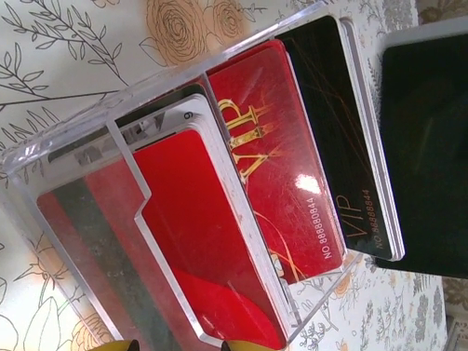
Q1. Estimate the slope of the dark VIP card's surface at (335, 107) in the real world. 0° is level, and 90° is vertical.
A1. 88°

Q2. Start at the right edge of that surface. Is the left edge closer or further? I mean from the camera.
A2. further

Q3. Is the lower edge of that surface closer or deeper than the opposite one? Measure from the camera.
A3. deeper

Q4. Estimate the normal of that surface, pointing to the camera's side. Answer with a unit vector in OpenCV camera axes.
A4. x=-0.53, y=0.45, z=-0.72

